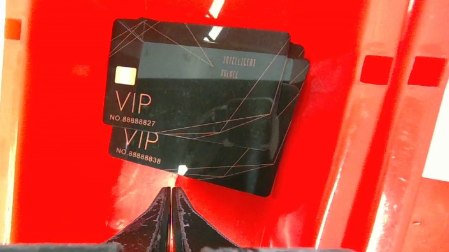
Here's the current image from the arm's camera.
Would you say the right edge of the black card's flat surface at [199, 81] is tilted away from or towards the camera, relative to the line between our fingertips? towards
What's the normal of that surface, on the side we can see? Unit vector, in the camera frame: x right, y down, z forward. (-0.07, 0.00, -1.00)
